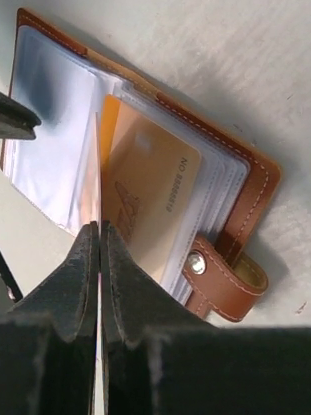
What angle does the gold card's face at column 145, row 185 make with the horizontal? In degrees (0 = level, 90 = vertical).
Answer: 7 degrees.
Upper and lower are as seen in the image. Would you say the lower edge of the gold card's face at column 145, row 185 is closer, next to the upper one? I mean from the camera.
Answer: No.
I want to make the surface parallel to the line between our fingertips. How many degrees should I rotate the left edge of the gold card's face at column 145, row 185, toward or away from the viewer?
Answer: Turn it toward the viewer by 47 degrees.
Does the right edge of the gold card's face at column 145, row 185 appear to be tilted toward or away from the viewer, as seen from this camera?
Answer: Toward the viewer.
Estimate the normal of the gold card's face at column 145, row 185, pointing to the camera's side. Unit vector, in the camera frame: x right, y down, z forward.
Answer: x=-0.65, y=0.20, z=-0.74
